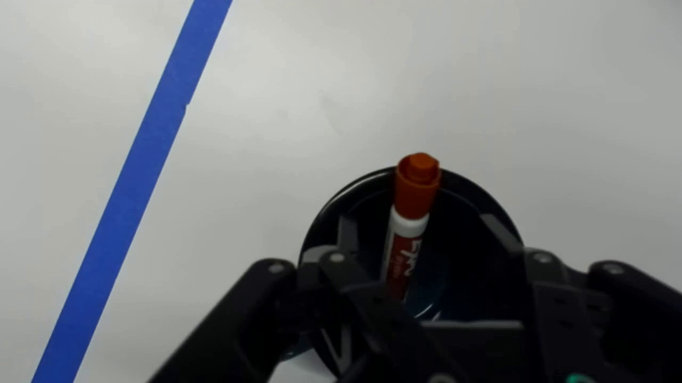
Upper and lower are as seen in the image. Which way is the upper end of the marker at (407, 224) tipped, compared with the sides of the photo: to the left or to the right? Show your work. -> Ends: upper (422, 152); lower (391, 297)
Result: Right.
